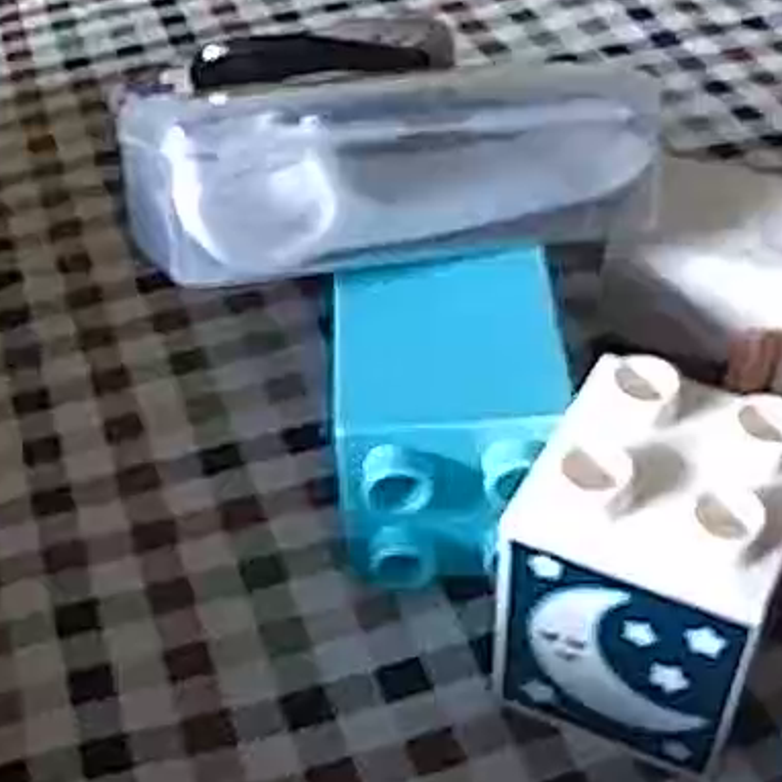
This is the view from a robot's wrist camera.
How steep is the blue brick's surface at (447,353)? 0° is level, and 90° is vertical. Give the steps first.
Normal (right, down, forward): (-0.05, -0.70, -0.72)
Up: (-0.03, -0.72, -0.69)
Result: 2°
